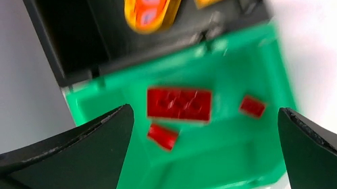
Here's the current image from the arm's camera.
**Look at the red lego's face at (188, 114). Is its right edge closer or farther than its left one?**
closer

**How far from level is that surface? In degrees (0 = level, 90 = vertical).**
1 degree

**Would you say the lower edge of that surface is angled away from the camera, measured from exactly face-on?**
yes

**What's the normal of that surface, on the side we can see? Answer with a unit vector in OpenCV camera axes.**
x=-0.24, y=0.24, z=-0.94

